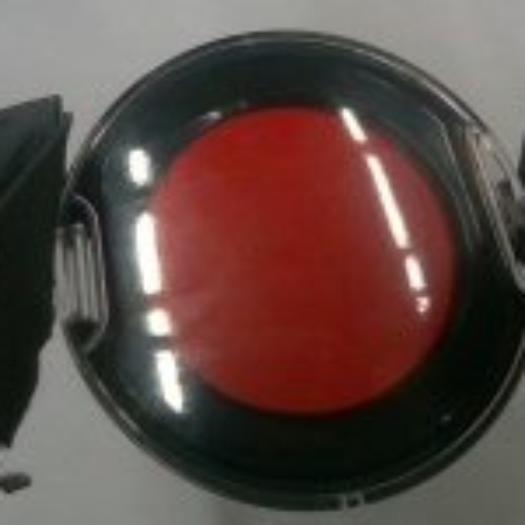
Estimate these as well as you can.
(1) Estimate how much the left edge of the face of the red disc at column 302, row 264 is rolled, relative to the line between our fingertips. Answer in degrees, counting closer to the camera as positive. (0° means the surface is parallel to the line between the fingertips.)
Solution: -2
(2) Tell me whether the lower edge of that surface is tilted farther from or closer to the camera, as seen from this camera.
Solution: closer
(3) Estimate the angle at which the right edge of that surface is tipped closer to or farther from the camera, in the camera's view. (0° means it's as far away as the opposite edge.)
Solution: 4 deg farther
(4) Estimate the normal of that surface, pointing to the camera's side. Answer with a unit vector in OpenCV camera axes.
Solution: [0.02, -0.30, -0.95]
